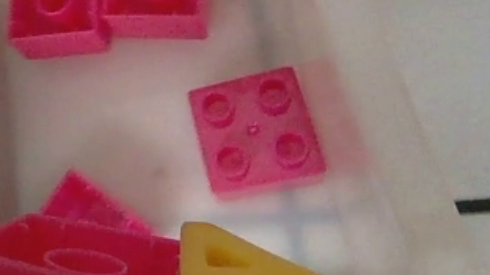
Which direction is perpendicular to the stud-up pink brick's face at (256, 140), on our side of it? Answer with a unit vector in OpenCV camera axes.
x=-0.08, y=-0.20, z=-0.98
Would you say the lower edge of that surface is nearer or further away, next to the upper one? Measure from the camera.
Nearer
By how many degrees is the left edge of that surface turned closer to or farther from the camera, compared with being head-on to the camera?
4 deg farther
